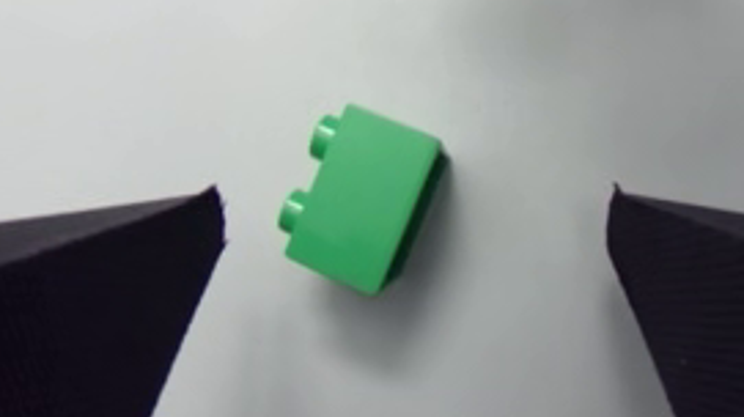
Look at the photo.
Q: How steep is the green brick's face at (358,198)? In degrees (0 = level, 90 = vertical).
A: 1 deg
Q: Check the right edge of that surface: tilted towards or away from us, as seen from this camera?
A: Towards us
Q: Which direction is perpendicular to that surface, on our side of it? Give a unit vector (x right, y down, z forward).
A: [-0.16, -0.01, -0.99]
